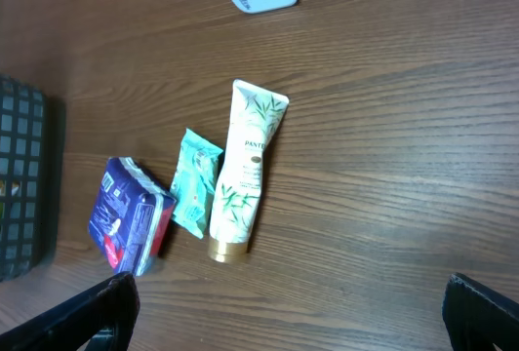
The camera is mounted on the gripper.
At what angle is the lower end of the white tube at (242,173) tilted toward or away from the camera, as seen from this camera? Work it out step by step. Ends: lower (222,262); upper (262,85)
Axis, upper to lower (right, down, forward): [-0.22, 0.97, 0.07]
Result: 5° away from the camera
